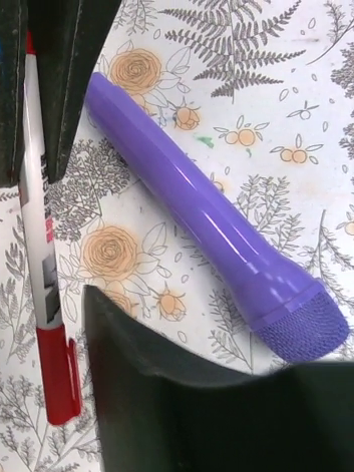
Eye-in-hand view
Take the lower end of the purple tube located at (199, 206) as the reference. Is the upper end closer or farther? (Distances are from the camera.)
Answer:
farther
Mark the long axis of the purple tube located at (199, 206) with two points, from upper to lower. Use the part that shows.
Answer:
(86, 81) and (328, 353)
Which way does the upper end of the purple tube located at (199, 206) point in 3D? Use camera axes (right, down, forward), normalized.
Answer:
x=-0.61, y=-0.77, z=0.19
